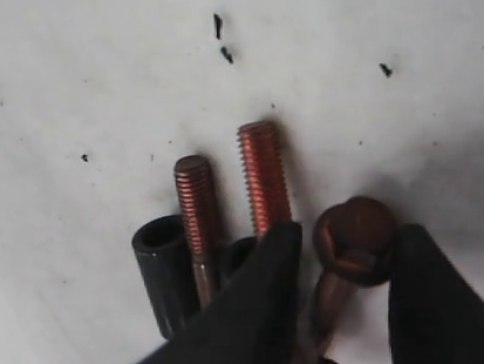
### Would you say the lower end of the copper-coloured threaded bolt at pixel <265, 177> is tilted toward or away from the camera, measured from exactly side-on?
Away

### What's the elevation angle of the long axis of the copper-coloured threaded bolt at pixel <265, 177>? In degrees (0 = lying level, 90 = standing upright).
11°

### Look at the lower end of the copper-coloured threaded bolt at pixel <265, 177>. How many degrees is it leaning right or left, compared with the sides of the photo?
10° right

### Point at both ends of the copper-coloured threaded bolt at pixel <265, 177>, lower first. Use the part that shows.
<275, 234> and <255, 122>

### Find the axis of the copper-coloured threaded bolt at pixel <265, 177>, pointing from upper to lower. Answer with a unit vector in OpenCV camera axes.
(0.19, 0.95, 0.25)

